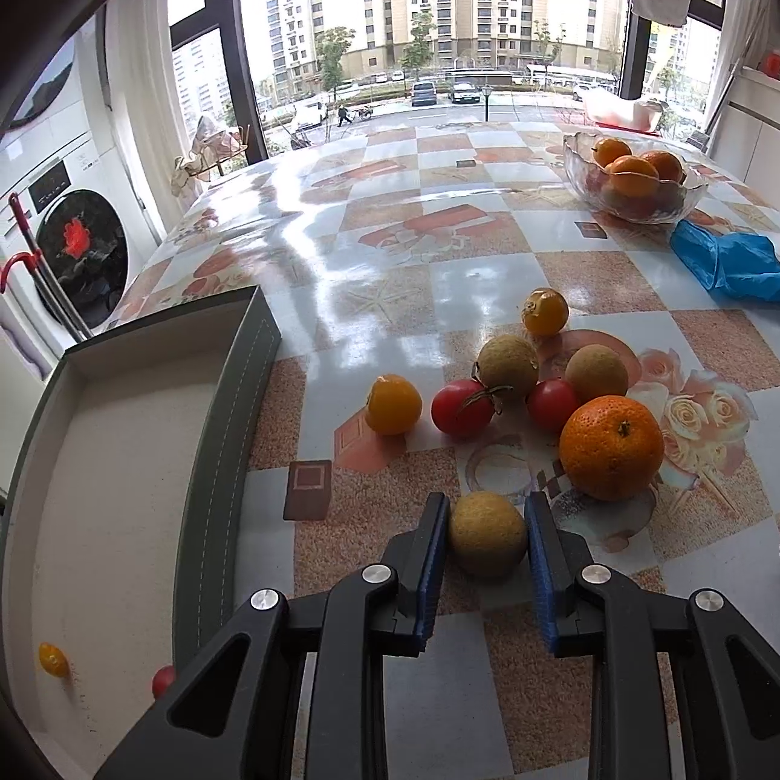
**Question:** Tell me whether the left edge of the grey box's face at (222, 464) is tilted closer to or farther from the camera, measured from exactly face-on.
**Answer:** Closer.

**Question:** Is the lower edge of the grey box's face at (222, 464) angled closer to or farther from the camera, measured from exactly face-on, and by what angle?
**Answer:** Closer by 4°.

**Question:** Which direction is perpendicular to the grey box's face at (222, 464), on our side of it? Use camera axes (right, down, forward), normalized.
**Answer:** x=0.99, y=-0.08, z=-0.12

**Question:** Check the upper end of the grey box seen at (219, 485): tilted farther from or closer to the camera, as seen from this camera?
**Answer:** Farther.

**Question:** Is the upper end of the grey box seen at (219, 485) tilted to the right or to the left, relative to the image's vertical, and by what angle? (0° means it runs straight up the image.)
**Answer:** Right by 9°.

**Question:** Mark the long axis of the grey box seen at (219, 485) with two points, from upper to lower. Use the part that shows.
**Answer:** (274, 295) and (211, 681)

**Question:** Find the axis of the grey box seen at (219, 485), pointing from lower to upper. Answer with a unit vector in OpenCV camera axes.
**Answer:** x=0.01, y=-0.78, z=0.62

